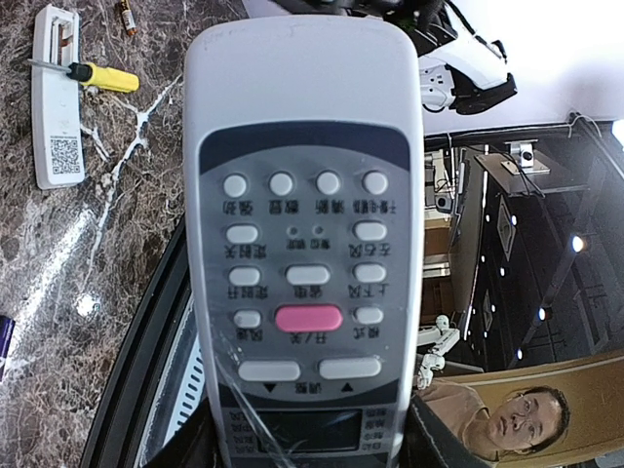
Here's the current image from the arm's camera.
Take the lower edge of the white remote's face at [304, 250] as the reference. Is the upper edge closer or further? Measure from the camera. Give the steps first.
Normal (right, down, forward): x=0.04, y=0.11, z=-0.99
Result: Closer.
